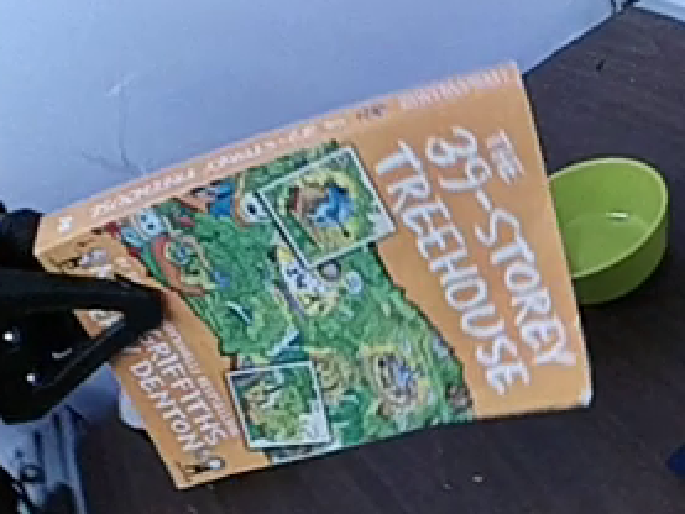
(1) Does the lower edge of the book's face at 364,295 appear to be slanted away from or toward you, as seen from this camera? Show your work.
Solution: Normal (right, down, forward): x=-0.18, y=0.35, z=-0.92
Result: Away
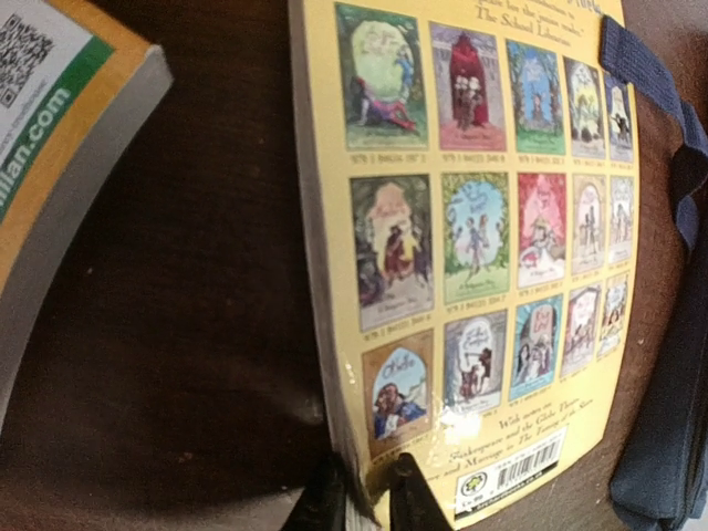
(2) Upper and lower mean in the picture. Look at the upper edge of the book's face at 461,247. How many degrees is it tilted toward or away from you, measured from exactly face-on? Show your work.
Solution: Normal (right, down, forward): x=0.36, y=0.18, z=-0.91
Result: Toward by 10 degrees
